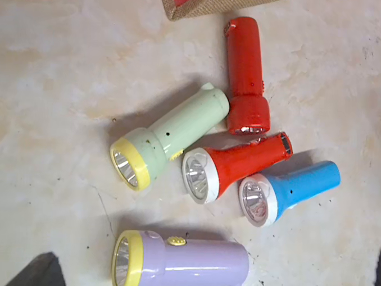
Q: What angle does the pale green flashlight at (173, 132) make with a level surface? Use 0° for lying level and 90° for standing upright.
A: 7 degrees
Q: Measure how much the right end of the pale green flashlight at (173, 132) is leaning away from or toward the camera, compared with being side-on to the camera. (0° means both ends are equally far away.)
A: away from the camera by 31 degrees
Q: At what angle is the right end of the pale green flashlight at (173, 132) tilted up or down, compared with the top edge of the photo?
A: up by 37 degrees
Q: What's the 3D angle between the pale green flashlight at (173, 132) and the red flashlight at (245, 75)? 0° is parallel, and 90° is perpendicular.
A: 54 degrees
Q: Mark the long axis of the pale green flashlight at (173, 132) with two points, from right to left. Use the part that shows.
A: (224, 94) and (119, 173)
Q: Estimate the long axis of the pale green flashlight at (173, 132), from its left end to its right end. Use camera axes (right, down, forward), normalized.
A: x=0.69, y=-0.51, z=0.51
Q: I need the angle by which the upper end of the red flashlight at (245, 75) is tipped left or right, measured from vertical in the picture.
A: left by 4 degrees
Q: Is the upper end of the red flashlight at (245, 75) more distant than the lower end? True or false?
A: true
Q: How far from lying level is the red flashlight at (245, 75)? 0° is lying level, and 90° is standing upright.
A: 6 degrees
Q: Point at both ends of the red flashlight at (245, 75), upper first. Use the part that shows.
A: (241, 17) and (250, 133)
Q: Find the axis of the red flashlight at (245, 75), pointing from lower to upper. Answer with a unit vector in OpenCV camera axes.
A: x=-0.02, y=-0.98, z=0.21
